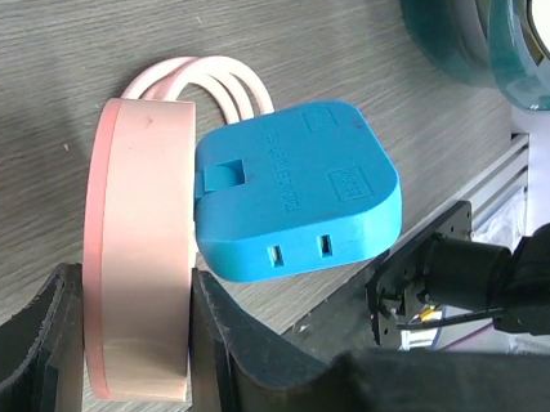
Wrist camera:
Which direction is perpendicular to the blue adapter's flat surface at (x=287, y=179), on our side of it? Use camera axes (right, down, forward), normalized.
[-0.15, -0.75, -0.65]
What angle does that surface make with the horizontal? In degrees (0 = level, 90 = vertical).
79°
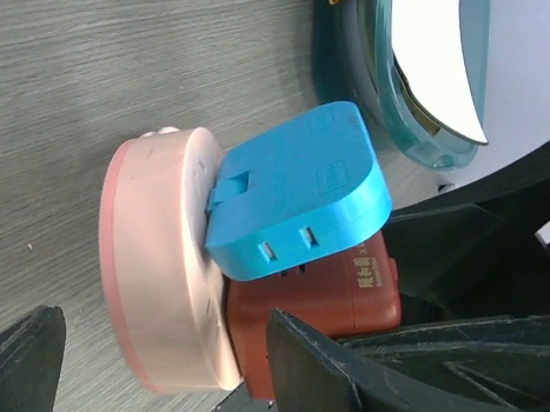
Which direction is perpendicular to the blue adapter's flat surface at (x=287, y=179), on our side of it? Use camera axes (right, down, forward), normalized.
[-0.39, -0.77, -0.51]
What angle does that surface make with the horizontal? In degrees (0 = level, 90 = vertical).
87°
